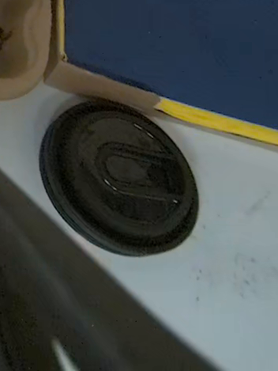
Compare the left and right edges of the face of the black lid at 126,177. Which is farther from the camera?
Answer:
the right edge
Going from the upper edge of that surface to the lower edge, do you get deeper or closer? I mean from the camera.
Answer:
closer
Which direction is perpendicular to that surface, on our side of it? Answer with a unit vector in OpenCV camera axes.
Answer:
x=0.28, y=-0.20, z=-0.94
